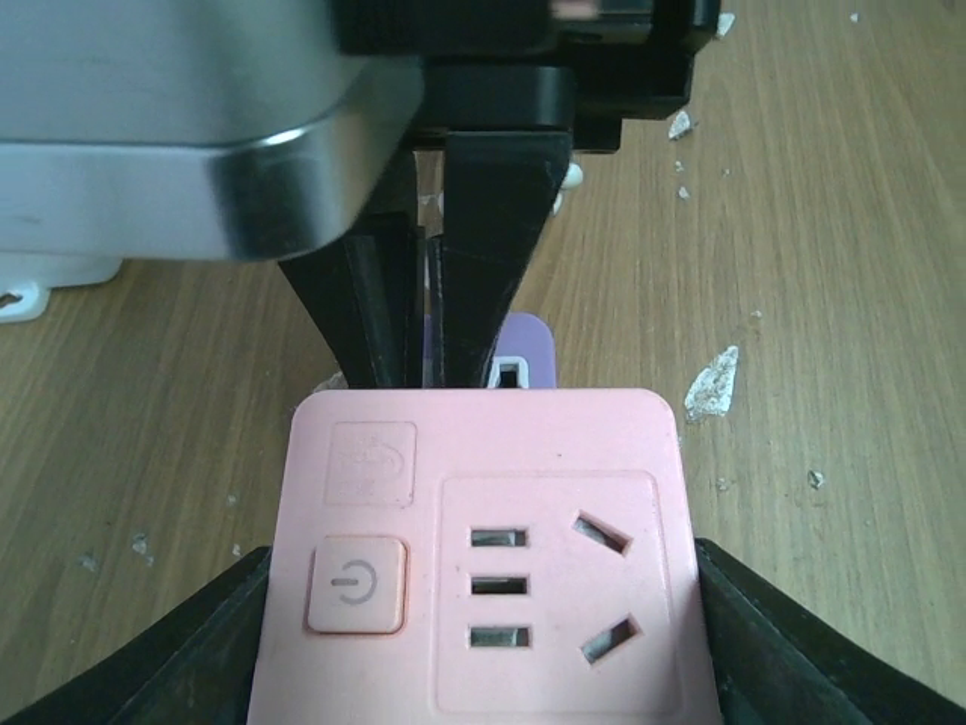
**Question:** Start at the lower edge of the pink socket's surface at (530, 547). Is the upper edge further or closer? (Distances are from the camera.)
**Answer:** Further

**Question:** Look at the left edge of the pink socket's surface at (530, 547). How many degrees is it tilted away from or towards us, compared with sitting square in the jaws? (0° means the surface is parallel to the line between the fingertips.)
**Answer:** 0 degrees

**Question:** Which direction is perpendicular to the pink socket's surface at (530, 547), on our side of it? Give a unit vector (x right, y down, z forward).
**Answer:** [-0.01, -0.47, -0.88]

